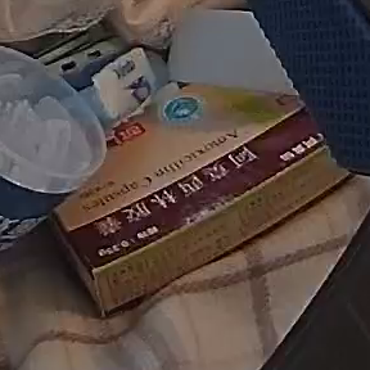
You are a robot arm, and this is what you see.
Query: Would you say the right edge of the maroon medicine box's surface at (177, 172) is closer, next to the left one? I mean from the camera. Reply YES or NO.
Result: YES
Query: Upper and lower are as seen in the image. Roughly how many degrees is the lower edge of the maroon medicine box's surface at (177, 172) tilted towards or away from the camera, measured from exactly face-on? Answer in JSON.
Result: {"direction": "towards", "degrees": 44}
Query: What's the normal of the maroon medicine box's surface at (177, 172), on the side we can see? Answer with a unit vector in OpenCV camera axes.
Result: x=-0.12, y=-0.68, z=-0.72
